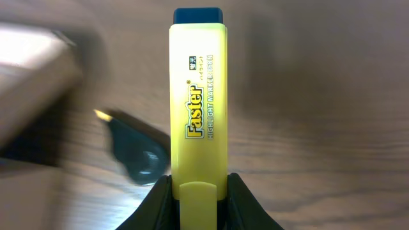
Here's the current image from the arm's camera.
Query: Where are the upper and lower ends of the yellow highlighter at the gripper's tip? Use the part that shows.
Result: [199, 7] and [197, 229]
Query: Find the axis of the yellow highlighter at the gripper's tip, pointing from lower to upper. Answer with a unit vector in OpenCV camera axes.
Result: (0.01, -1.00, -0.03)
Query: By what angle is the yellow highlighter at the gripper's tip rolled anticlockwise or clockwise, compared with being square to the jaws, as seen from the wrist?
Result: 0°.
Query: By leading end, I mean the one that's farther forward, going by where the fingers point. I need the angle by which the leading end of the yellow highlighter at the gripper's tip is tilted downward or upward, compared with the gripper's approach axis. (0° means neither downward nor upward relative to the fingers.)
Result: Up by 67°.
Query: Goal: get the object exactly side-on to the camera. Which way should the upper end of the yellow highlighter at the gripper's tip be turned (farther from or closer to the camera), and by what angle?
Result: Turn it farther from the camera by 3°.
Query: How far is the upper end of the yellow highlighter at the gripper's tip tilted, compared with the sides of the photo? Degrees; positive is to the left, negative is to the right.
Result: -1
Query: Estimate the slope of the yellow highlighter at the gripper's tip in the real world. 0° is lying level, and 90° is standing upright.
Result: 9°.
